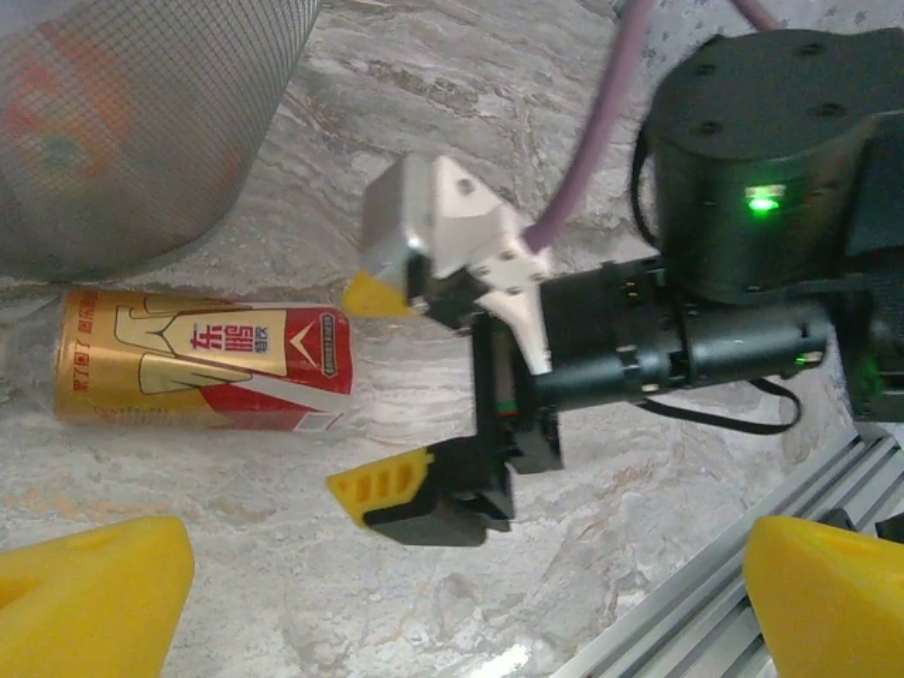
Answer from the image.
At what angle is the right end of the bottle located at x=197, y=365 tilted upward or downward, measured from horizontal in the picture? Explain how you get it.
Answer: Ends: right x=353, y=371; left x=2, y=357
Result: Downward by 2 degrees.
